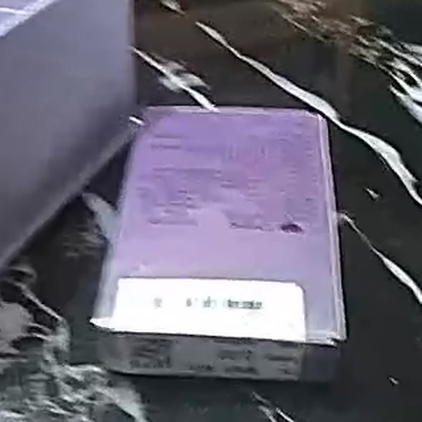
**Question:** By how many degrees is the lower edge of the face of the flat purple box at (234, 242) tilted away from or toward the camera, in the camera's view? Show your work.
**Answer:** Normal (right, down, forward): x=0.03, y=-0.79, z=-0.61
Result: 50° toward the camera

